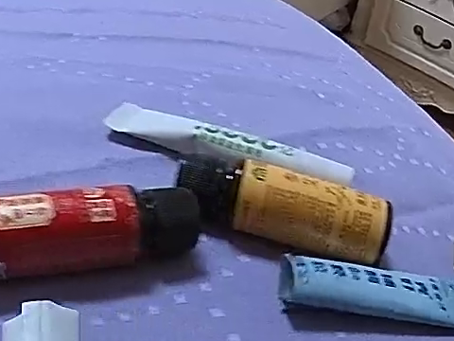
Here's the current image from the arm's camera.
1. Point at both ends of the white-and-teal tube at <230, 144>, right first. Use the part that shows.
<354, 176> and <104, 119>
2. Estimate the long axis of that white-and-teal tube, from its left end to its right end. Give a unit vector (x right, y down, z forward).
(0.96, 0.21, -0.20)
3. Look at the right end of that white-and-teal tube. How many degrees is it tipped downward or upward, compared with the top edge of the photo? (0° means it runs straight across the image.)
13° down
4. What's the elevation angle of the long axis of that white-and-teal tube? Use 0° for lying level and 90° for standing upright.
8°
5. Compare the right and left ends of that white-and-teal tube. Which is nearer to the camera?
right
